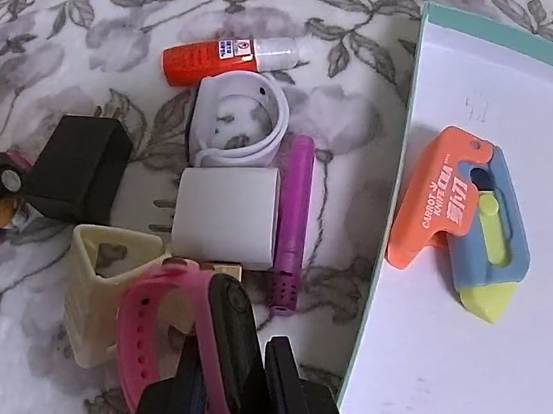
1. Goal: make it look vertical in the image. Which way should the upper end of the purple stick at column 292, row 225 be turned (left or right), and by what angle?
Turn it left by 7°
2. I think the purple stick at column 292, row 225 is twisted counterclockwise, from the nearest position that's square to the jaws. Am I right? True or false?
False
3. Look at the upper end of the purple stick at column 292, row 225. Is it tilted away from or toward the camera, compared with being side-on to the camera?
Away
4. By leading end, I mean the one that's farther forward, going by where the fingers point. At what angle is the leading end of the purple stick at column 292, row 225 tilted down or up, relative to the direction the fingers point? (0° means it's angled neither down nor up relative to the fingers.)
Up by 55°
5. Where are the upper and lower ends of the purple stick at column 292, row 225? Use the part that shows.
column 301, row 134 and column 280, row 315
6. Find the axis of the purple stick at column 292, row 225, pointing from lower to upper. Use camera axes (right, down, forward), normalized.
(0.12, -0.89, 0.43)
